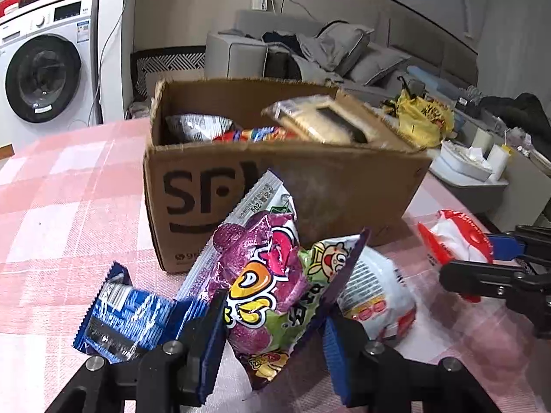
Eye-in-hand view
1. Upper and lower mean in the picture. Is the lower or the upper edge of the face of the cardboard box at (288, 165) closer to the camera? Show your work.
Normal (right, down, forward): (0.27, 0.66, -0.70)
Result: Upper.
